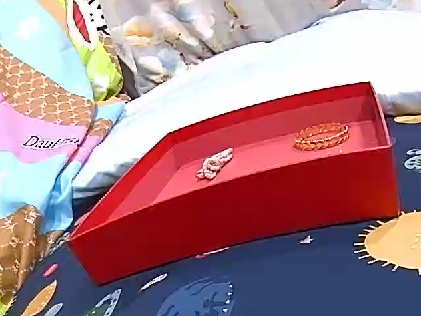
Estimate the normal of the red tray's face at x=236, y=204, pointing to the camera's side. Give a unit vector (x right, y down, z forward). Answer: [-0.24, 0.38, -0.89]
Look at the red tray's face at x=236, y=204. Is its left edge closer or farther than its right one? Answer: farther
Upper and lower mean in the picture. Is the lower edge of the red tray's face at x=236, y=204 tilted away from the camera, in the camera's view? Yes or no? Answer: yes
